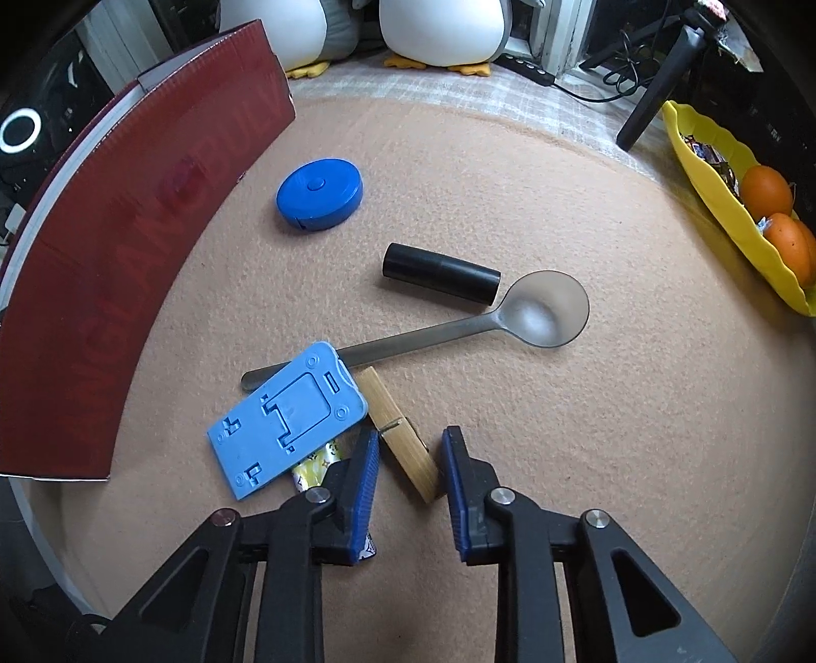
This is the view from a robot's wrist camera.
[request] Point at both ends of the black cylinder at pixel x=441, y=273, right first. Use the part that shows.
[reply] x=497, y=291 and x=384, y=257
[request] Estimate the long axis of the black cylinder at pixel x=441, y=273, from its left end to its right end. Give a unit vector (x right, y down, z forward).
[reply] [0.94, 0.30, -0.14]
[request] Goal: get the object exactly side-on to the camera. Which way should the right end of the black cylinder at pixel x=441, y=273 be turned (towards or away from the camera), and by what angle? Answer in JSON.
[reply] {"turn": "away", "degrees": 6}
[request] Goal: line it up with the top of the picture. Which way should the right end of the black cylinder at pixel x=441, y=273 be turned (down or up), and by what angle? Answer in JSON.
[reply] {"turn": "up", "degrees": 16}
